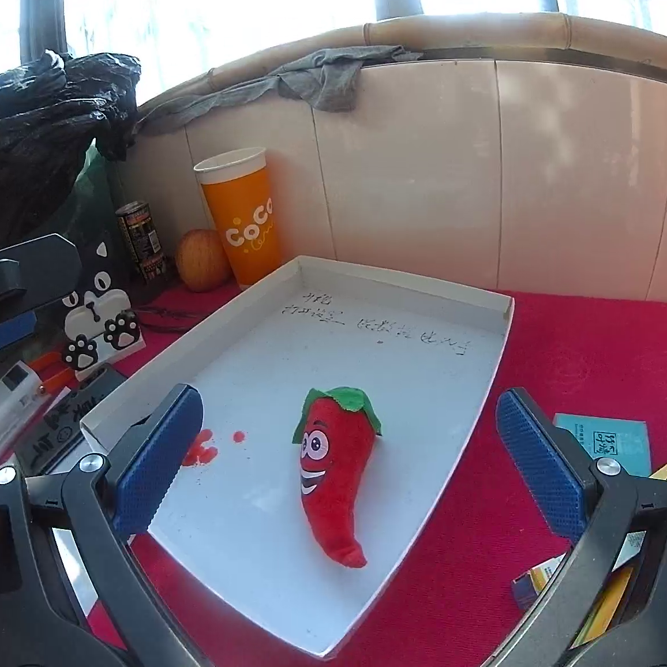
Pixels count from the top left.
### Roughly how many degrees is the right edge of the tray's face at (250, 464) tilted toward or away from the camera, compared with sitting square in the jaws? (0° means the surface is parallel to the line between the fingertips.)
toward by 7°

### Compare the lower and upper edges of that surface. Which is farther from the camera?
upper

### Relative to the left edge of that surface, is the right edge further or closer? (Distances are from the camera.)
closer

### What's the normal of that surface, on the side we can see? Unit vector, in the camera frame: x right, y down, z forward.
[-0.15, -0.77, -0.62]

